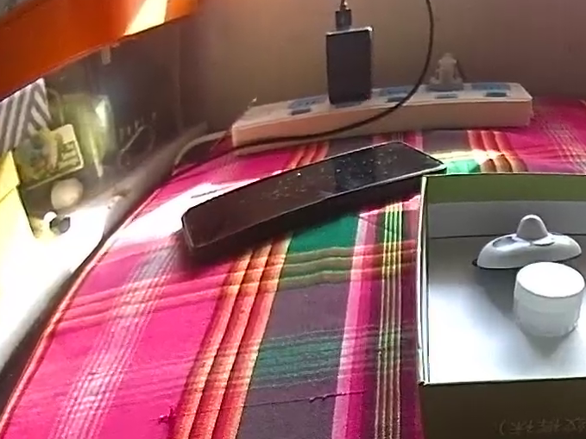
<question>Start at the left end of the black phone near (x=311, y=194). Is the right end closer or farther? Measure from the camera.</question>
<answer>farther</answer>
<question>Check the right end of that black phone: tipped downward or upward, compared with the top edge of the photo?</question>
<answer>up</answer>
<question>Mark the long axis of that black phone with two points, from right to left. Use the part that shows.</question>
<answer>(x=443, y=159) and (x=182, y=243)</answer>
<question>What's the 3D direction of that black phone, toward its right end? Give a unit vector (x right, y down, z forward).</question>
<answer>(0.94, -0.28, 0.20)</answer>
